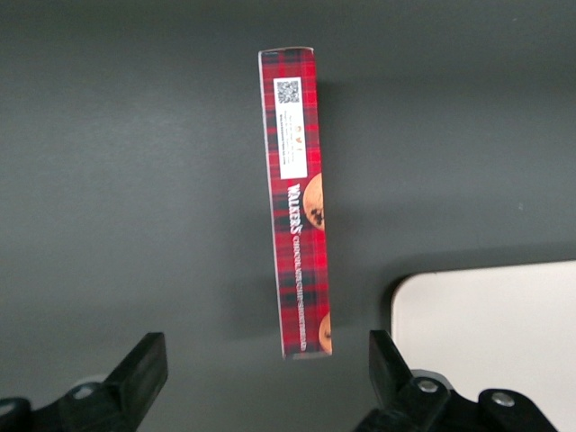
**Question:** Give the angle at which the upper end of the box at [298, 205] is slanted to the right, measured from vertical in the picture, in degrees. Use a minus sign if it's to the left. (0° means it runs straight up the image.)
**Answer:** -4

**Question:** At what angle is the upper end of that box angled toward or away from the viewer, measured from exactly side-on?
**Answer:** Toward by 8 deg

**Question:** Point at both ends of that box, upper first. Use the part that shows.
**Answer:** [287, 47] and [308, 357]

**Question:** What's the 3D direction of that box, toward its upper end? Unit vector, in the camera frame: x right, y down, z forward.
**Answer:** x=-0.07, y=-0.99, z=-0.14

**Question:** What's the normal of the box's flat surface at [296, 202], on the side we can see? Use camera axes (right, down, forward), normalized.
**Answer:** x=0.07, y=0.13, z=-0.99

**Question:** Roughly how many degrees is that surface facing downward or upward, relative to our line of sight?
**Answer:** Down by 5 deg

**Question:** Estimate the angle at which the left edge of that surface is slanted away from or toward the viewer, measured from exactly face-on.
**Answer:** Toward by 5 deg

